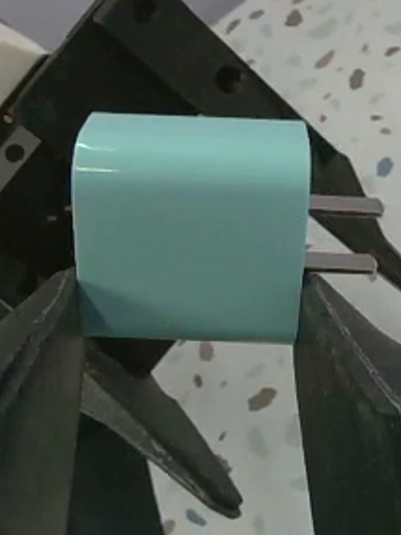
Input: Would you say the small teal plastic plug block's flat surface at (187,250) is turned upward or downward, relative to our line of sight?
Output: down
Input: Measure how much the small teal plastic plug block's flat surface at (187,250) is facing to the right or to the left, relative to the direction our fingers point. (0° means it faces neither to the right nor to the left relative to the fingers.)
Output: left by 5°
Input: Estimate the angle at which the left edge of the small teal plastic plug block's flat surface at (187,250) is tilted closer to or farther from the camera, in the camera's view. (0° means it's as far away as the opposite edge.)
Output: farther by 6°
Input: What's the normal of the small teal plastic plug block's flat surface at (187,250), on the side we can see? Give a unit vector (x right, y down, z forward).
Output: x=-0.08, y=0.50, z=-0.86
